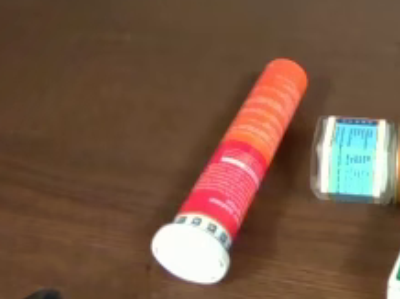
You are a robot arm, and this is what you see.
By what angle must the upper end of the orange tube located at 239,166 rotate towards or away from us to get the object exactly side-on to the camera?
turn it 42 deg towards us
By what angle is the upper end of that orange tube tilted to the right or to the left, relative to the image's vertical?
29 deg right
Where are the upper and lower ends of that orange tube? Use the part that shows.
295,63 and 178,276
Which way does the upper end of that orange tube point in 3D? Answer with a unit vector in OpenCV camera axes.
(0.40, -0.66, 0.64)
